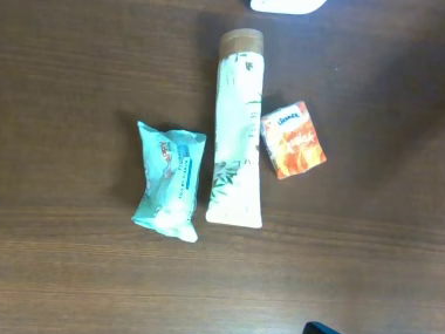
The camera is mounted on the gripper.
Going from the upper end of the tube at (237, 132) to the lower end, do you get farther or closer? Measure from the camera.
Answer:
Closer
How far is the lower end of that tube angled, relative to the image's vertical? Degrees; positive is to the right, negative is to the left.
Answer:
-2
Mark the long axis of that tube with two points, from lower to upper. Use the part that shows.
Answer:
(233, 226) and (241, 29)
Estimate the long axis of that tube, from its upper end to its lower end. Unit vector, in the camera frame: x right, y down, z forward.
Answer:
[-0.03, 0.97, -0.23]
